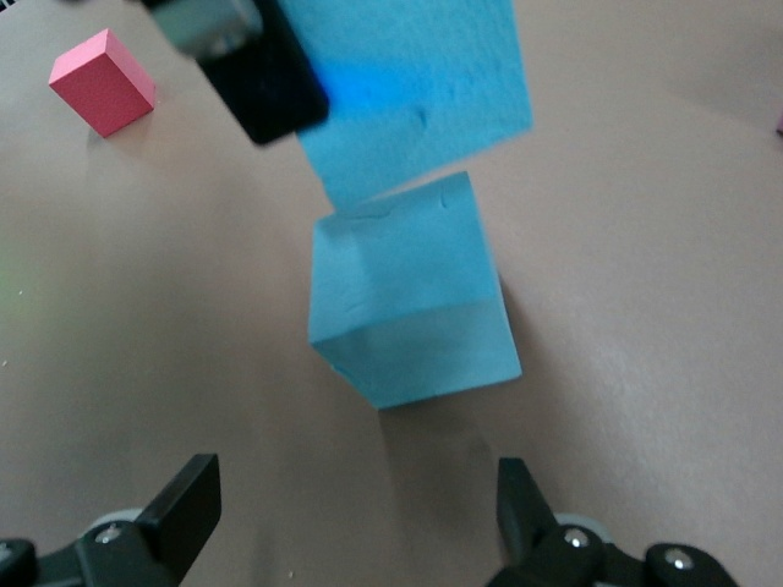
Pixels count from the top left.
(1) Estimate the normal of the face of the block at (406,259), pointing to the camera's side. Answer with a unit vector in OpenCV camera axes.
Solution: x=-0.31, y=-0.55, z=-0.78
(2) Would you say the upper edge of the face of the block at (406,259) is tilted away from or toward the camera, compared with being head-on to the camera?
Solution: away from the camera
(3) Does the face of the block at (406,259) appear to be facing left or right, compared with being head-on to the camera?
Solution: left
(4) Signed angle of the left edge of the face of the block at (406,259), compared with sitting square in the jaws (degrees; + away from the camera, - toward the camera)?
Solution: 17
